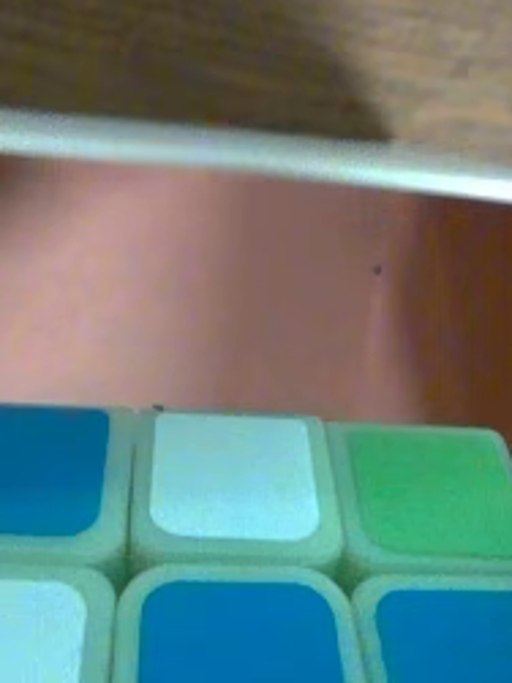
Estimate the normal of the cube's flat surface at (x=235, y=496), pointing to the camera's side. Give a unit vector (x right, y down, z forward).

x=0.12, y=-0.72, z=-0.69

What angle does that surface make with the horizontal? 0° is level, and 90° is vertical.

61°.

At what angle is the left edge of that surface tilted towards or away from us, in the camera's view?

Towards by 8°.

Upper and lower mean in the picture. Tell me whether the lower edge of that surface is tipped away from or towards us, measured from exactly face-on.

Towards.

